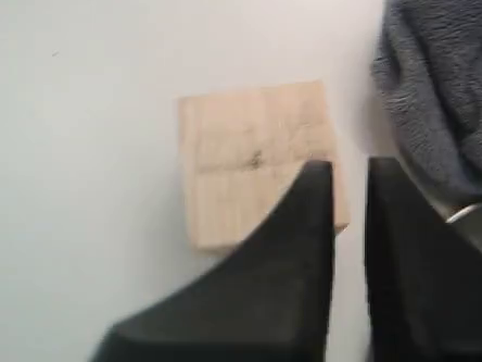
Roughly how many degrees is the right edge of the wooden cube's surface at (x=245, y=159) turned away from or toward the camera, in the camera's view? toward the camera by 5 degrees
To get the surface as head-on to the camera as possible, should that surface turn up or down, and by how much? turn it down by 13 degrees
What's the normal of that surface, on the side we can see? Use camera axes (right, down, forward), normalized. x=-0.09, y=-0.18, z=-0.98
